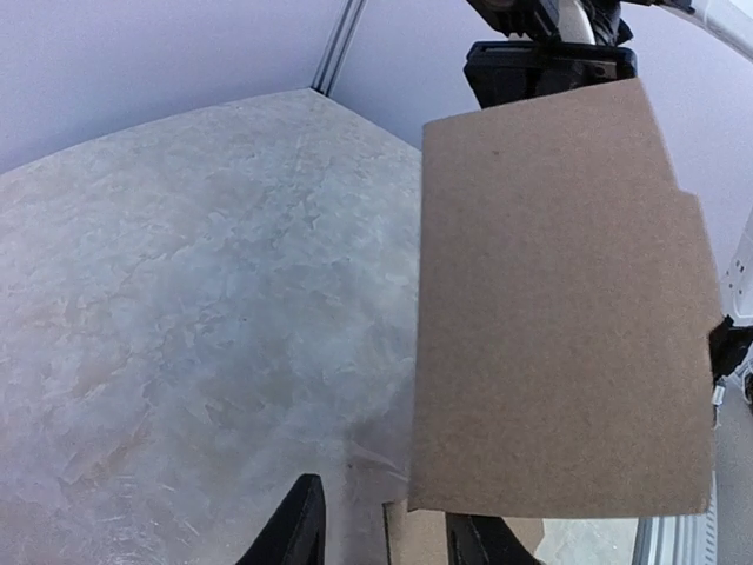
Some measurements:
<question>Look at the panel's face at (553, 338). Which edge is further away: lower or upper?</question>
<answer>the upper edge</answer>
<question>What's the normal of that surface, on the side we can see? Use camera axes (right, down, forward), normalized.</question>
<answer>x=-0.42, y=-0.37, z=-0.83</answer>
